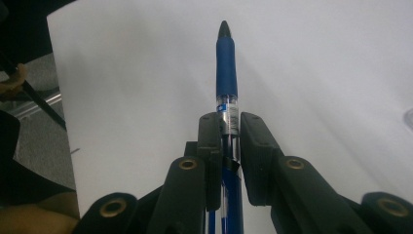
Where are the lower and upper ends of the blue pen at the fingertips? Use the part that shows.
(233, 233) and (223, 21)
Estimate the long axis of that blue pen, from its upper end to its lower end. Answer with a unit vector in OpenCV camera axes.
x=0.02, y=0.96, z=-0.28
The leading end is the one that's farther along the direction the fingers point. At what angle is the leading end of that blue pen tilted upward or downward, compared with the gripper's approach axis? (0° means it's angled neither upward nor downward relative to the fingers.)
56° upward
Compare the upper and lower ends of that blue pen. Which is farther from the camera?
the upper end
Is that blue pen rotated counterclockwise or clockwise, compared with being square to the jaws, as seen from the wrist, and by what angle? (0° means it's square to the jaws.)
1° counterclockwise
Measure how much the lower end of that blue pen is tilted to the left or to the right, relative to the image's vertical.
3° to the right
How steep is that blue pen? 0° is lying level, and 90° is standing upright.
8°
